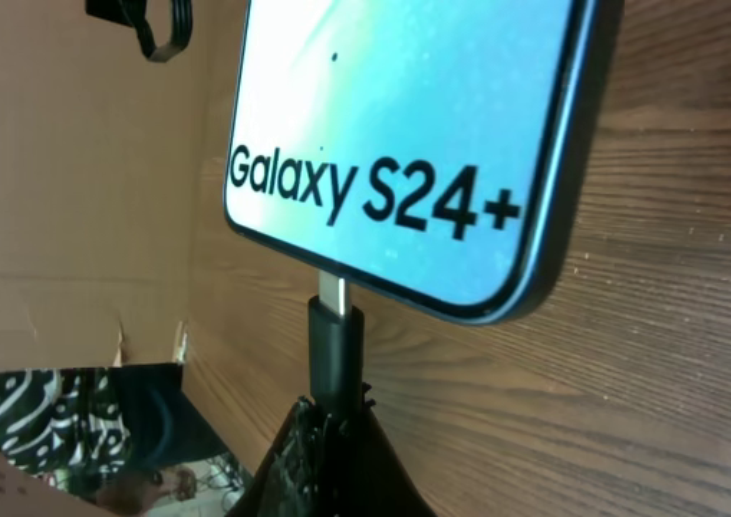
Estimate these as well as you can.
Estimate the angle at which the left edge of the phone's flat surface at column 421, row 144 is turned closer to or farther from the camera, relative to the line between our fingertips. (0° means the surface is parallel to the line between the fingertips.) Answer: farther from the camera by 44°
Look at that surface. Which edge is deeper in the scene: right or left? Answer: the left edge
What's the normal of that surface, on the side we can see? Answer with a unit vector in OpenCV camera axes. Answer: x=-0.67, y=-0.05, z=-0.74
